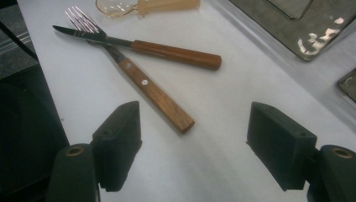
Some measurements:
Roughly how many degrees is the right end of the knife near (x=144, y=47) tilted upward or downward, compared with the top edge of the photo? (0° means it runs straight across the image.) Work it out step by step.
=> Ends: right (x=221, y=63); left (x=53, y=29)
Result: 12 degrees down
